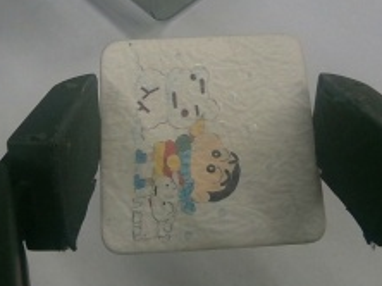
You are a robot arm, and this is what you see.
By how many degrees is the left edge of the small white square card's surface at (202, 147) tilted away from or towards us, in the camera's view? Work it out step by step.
Normal (right, down, forward): x=0.03, y=-0.13, z=-0.99
Result: towards us by 4 degrees
